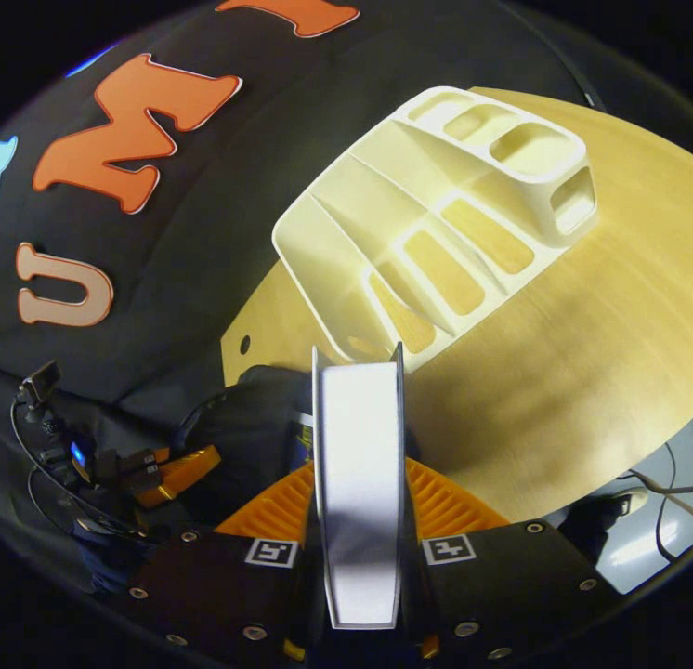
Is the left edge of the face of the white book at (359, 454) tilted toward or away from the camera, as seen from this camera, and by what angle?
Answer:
5° away.
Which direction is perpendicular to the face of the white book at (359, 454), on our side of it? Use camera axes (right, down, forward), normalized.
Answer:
x=-0.13, y=-0.33, z=-0.93
